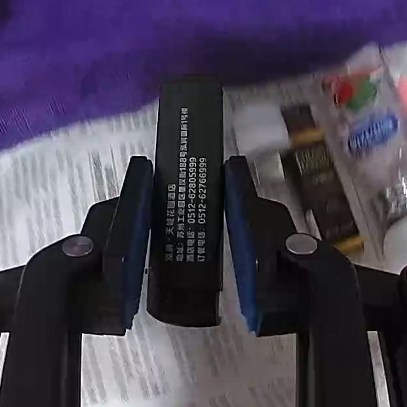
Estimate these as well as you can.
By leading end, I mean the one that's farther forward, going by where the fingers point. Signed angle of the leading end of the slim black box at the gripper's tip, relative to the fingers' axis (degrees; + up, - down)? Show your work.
Ends: upper (196, 76); lower (177, 325)
Axis, lower to upper (right, down, forward): [0.06, -0.98, 0.21]
Fingers: [-0.05, -0.57, 0.82]
Result: 43
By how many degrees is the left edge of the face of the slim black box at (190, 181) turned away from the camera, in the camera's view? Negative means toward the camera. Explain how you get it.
Normal (right, down, forward): [0.04, -0.22, -0.97]
Result: -1
